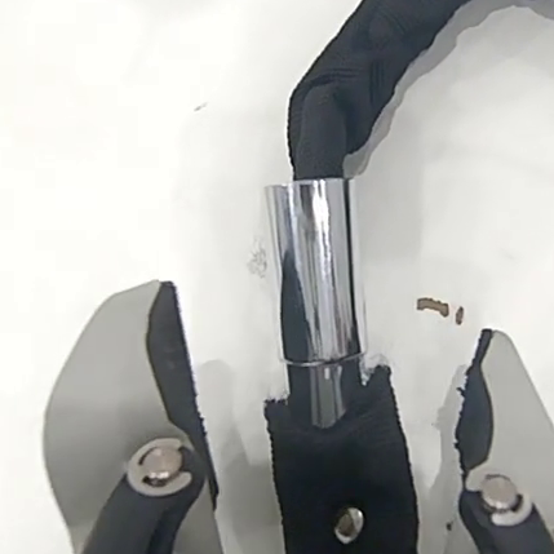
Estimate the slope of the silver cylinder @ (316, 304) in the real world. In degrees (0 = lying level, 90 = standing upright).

24 degrees

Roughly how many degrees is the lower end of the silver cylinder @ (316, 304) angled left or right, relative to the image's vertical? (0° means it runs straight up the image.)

5 degrees right

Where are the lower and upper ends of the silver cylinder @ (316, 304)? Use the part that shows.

(326, 426) and (306, 180)

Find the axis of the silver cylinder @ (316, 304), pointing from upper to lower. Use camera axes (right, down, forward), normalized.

(0.08, 1.00, -0.02)

